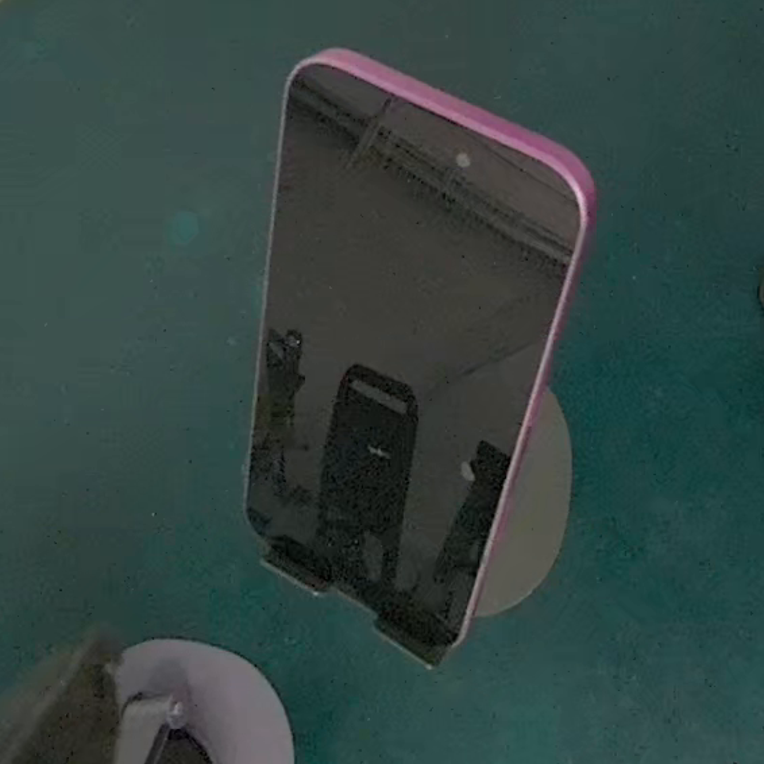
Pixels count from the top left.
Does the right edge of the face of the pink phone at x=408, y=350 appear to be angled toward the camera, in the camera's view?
yes
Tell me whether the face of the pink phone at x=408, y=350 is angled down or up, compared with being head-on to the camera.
down
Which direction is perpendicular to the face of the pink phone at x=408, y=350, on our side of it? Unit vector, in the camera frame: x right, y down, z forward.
[-0.50, 0.55, -0.67]
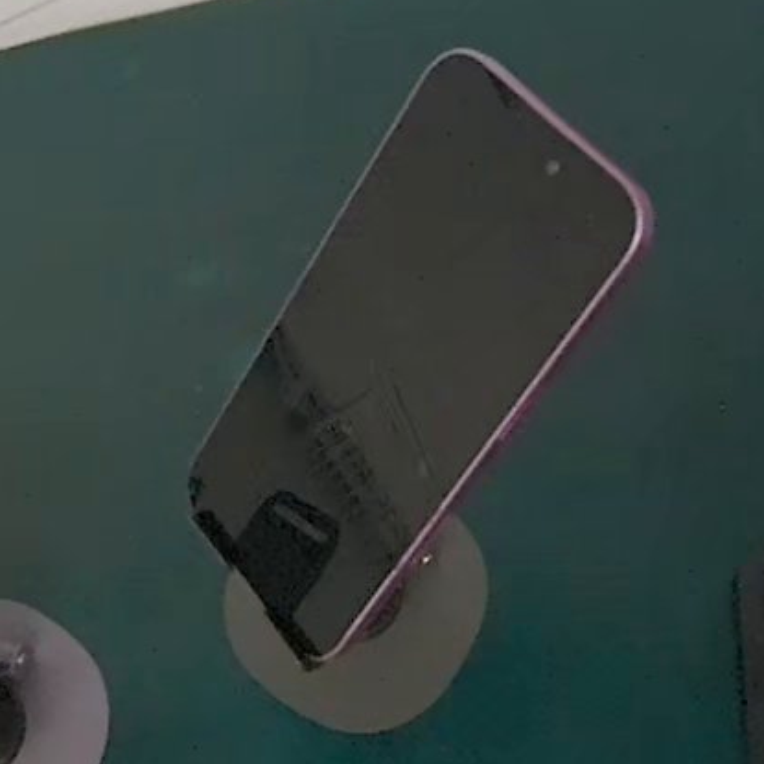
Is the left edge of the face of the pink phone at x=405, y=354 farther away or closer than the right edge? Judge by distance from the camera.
farther away
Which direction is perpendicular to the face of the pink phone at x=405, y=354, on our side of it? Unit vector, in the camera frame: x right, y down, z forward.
[-0.56, 0.01, -0.83]
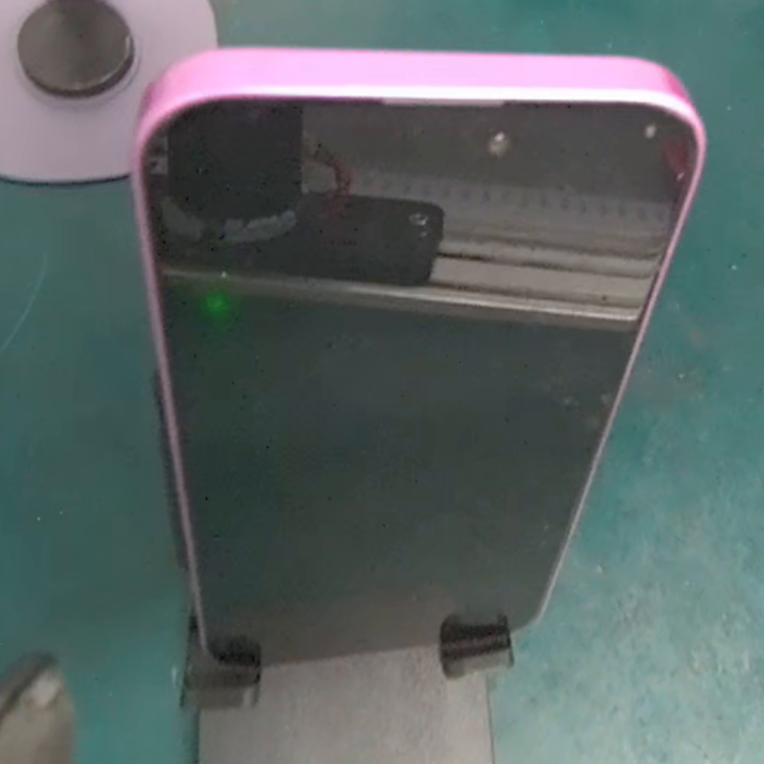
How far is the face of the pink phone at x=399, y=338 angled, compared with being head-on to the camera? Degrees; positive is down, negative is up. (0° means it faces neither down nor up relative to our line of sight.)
52
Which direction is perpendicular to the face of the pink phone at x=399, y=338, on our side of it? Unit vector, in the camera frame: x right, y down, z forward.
[0.07, 0.81, -0.58]
